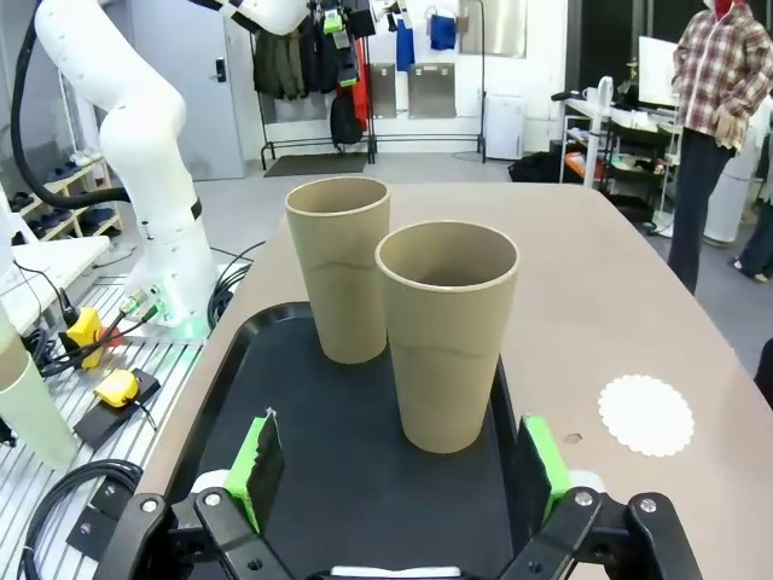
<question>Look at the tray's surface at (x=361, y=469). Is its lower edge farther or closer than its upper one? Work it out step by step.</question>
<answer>Normal (right, down, forward): (-0.05, -0.83, -0.55)
Result: Closer.</answer>
